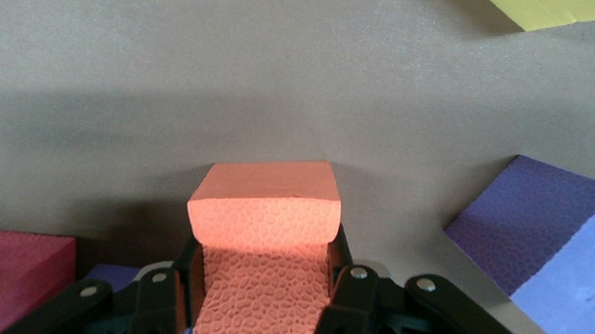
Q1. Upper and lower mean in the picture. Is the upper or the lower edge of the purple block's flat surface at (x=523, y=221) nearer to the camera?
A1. the lower edge

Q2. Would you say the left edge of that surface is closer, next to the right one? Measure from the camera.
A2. no

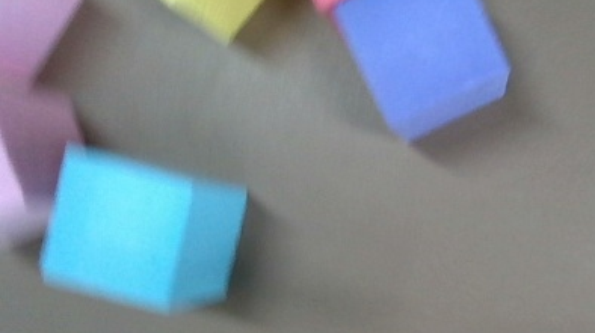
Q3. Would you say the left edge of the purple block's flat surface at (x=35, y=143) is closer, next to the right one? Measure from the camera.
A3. yes

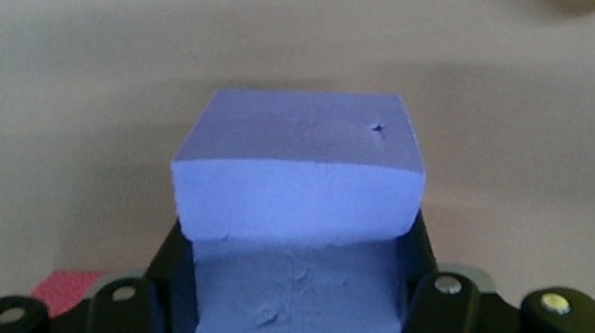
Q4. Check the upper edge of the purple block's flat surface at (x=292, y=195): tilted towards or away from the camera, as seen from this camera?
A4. towards the camera

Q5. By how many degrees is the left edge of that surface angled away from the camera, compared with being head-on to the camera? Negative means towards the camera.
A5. 3

